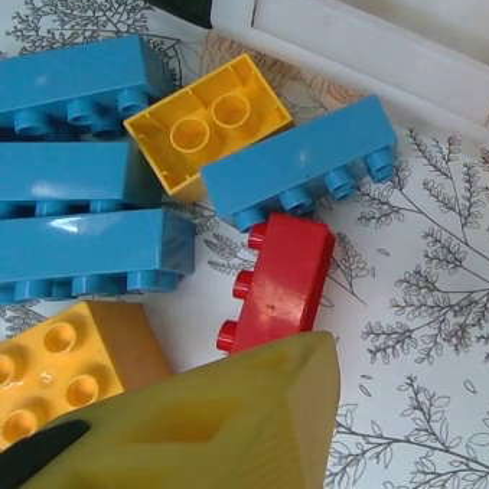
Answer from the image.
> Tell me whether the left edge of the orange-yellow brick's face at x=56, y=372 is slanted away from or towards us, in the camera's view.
away
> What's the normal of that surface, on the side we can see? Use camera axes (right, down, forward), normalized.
x=-0.21, y=-0.16, z=-0.96
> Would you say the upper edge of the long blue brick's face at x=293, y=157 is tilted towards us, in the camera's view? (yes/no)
no
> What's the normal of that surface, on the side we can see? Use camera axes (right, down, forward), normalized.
x=-0.23, y=-0.11, z=-0.97
